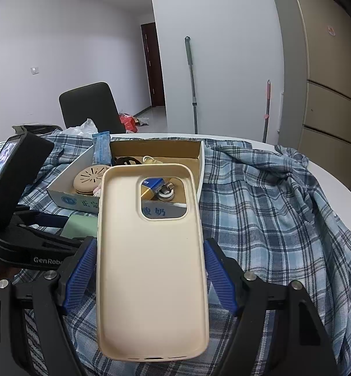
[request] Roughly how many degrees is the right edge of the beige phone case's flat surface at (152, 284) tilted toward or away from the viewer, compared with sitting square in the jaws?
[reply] Toward by 2°.
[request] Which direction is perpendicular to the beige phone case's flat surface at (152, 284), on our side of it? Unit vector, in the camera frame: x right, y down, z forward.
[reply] x=0.08, y=-0.59, z=-0.80
